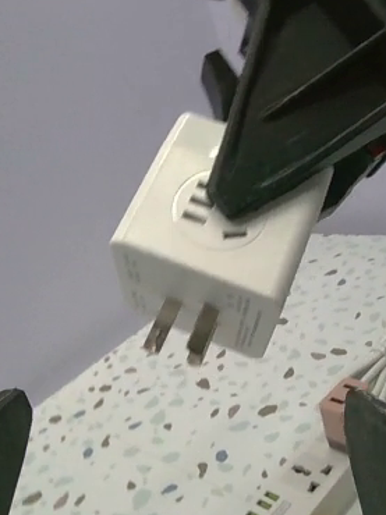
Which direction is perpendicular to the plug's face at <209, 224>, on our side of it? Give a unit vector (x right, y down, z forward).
(-0.01, -0.49, -0.87)

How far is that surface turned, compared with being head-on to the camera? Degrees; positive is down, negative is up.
-33

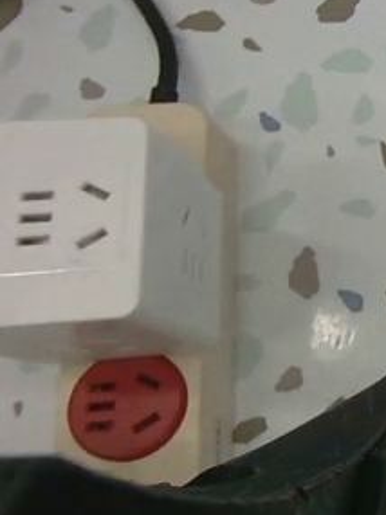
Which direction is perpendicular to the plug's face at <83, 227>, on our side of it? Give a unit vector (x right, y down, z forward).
(-0.35, -0.26, -0.90)

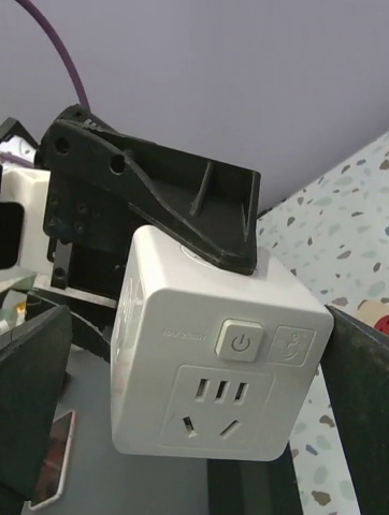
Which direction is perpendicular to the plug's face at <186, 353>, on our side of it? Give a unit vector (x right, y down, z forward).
(0.11, 0.26, -0.96)

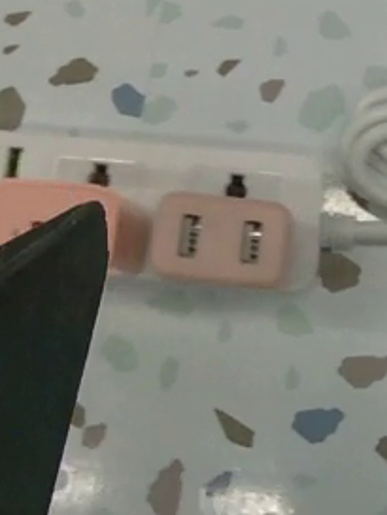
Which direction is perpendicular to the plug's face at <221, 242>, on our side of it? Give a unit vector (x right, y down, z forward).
(-0.27, -0.04, -0.96)

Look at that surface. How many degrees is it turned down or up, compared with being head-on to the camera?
3° up

